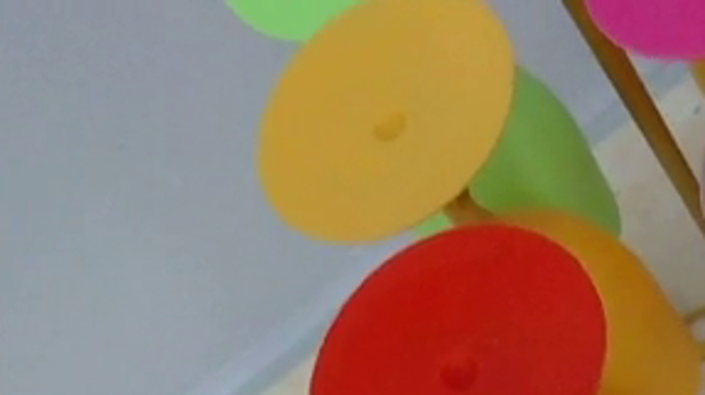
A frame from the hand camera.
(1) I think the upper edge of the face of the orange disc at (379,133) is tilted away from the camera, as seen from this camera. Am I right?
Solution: yes
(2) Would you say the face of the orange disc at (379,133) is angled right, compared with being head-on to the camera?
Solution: no
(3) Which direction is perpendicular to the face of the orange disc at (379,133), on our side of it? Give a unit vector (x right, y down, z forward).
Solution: x=-0.49, y=-0.55, z=-0.68
